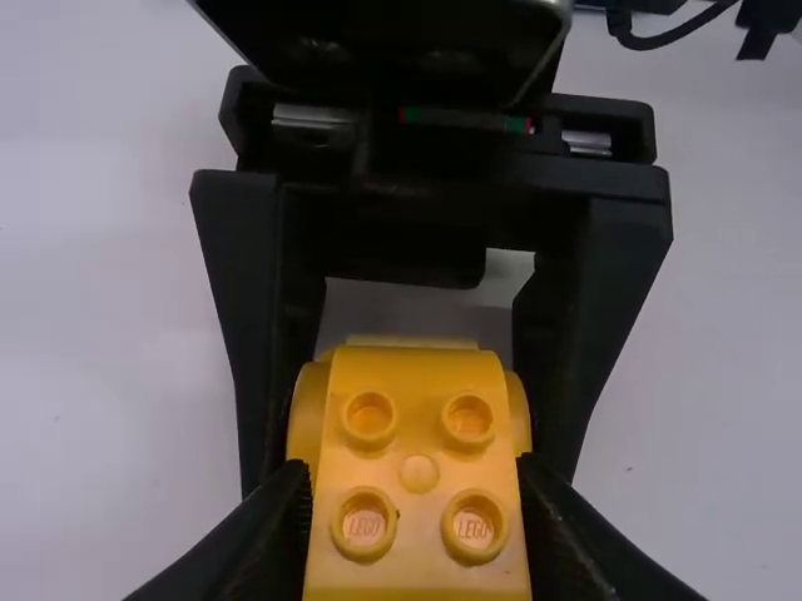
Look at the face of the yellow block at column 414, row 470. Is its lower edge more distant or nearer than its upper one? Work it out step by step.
Normal (right, down, forward): [0.04, -0.51, -0.86]
Result: nearer
